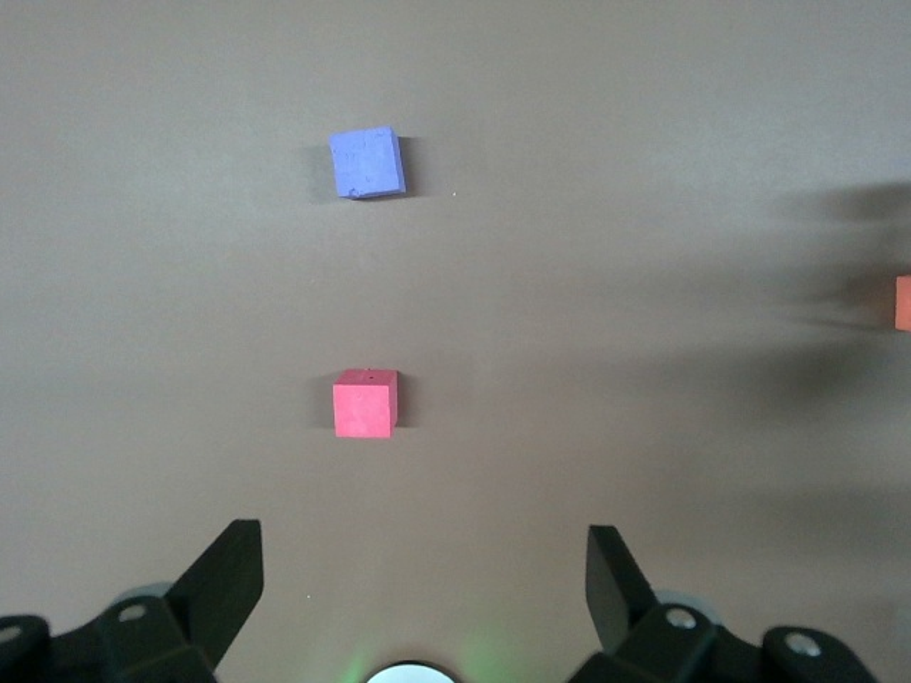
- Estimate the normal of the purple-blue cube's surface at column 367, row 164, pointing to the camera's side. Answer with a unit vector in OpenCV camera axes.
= x=-0.04, y=0.21, z=-0.98
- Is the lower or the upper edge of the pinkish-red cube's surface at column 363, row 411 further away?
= the lower edge
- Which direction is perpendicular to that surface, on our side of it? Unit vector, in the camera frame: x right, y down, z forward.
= x=-0.04, y=0.22, z=-0.98
